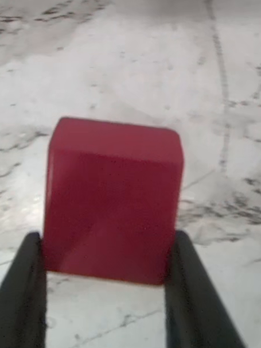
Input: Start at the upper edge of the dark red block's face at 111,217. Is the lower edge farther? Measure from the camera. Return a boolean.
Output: true
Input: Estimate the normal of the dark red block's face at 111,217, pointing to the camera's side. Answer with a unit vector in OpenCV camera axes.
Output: [0.03, 0.52, -0.86]
